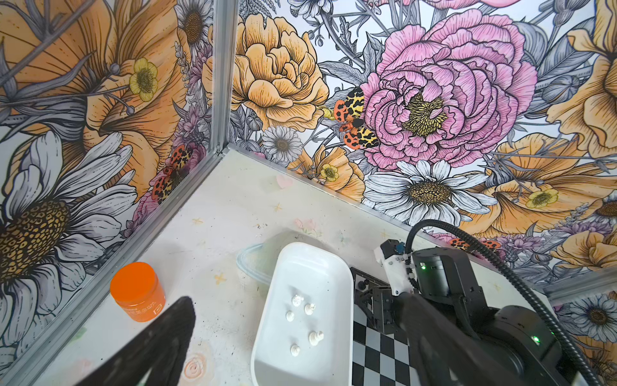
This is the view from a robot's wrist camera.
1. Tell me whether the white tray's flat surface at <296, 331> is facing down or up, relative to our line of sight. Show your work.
Normal (right, down, forward): (0.32, -0.62, -0.71)
Result: up
